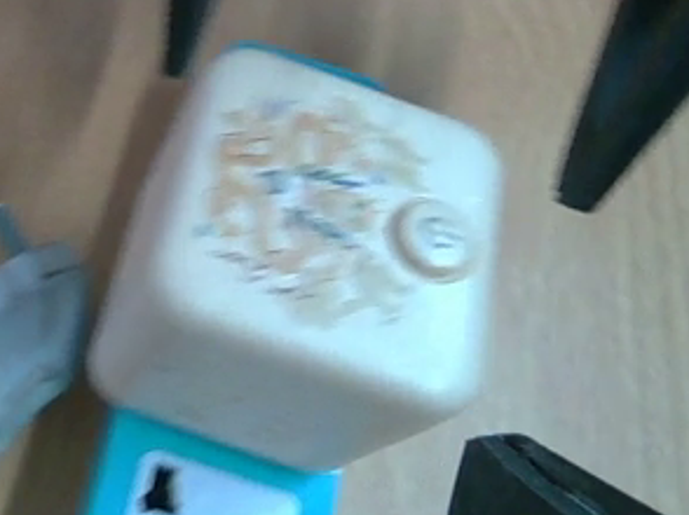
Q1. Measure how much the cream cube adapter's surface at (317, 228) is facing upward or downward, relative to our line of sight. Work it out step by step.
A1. Normal (right, down, forward): (0.39, -0.38, -0.84)
Result: up by 26°

